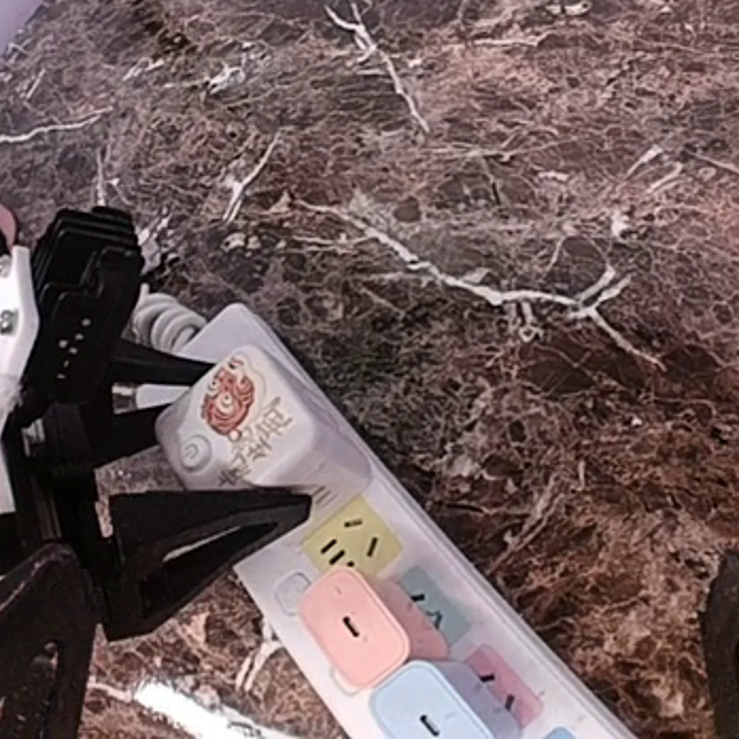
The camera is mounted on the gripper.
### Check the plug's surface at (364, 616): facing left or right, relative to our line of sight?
Left.

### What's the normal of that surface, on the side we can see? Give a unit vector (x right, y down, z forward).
x=-0.42, y=-0.40, z=-0.82

